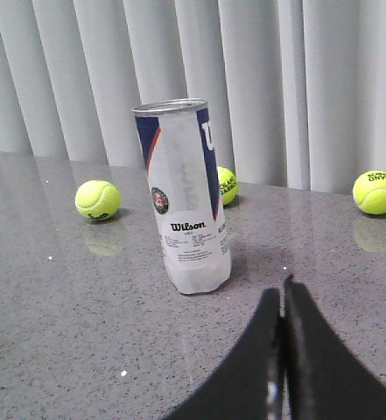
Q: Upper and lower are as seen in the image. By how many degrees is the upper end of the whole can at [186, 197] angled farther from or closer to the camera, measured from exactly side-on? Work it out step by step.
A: Ends: upper [169, 100]; lower [203, 292]
Axis, lower to upper (right, down, forward): (-0.15, -0.90, -0.41)
Result: 24 deg closer to the camera
